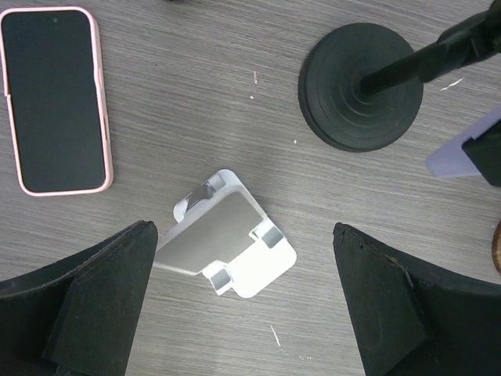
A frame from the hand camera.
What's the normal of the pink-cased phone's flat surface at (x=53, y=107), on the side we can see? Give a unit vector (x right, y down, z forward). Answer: (0.07, 0.10, -0.99)
